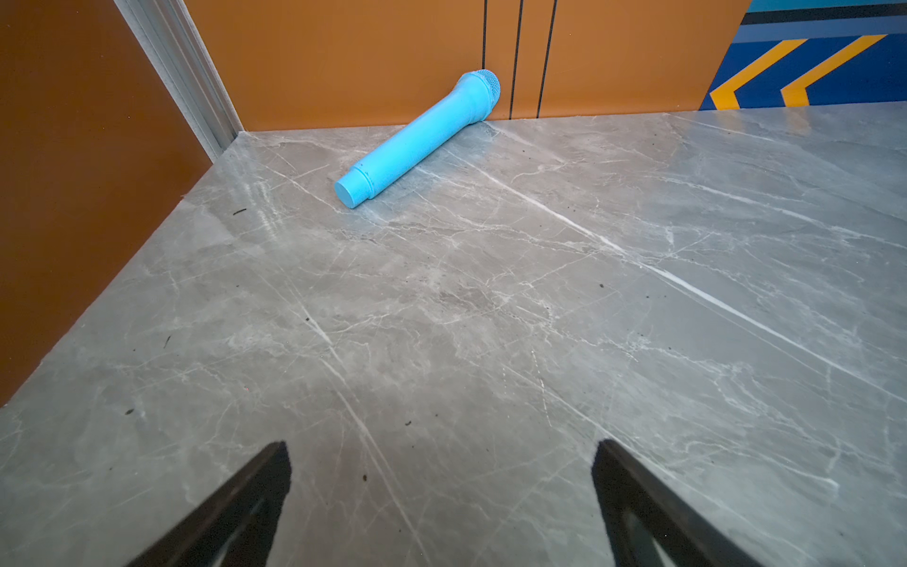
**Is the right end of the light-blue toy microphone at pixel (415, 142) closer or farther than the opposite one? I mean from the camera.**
Farther

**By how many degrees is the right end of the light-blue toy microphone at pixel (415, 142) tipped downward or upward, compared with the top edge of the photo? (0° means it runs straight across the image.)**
38° upward

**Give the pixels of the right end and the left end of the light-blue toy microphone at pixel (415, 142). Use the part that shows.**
(497, 78) and (340, 200)

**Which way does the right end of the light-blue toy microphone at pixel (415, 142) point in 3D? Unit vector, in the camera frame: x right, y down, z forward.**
x=0.59, y=-0.66, z=0.47

